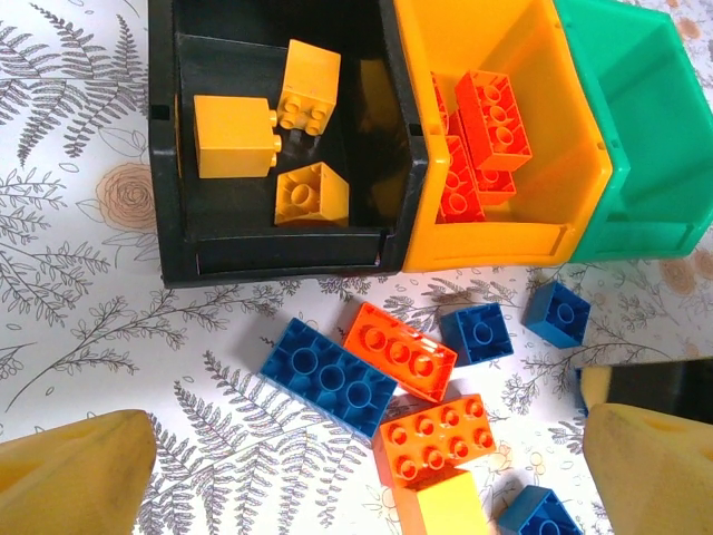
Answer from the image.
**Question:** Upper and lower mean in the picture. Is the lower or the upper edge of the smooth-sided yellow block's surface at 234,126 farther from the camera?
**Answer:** upper

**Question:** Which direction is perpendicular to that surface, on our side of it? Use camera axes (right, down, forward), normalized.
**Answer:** (0.34, -0.27, -0.90)

